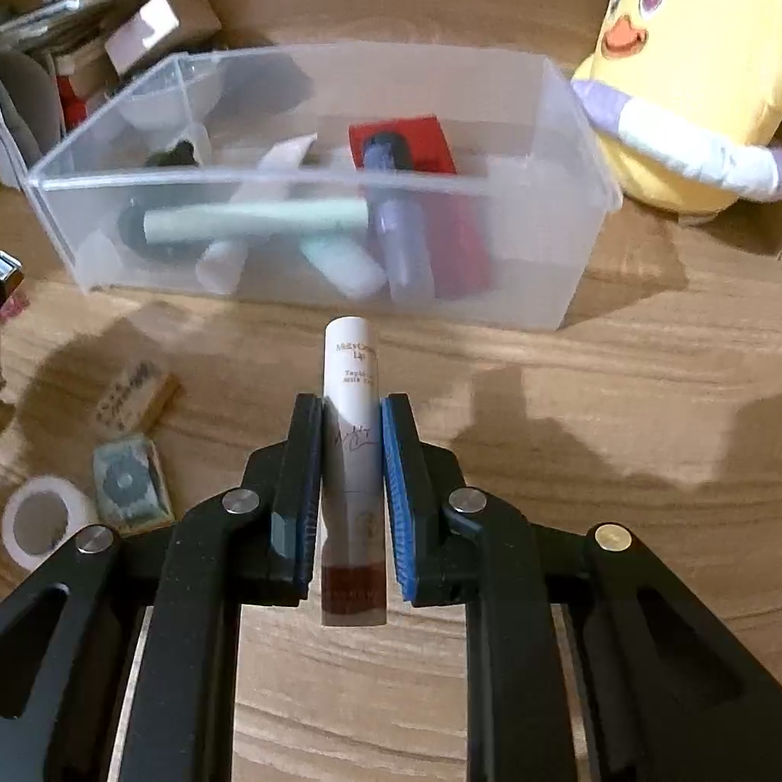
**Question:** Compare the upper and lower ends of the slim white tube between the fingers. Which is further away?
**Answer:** Upper.

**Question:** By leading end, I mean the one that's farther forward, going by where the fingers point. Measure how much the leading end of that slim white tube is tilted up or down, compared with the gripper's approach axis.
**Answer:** Up by 42 degrees.

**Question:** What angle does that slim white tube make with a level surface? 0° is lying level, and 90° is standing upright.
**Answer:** 11 degrees.

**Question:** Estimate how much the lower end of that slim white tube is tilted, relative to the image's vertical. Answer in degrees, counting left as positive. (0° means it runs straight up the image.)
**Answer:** -2

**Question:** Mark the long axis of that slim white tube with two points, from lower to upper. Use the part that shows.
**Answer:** (358, 625) and (348, 317)

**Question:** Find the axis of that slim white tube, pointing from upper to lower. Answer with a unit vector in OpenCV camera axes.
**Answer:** [0.07, 0.93, -0.36]

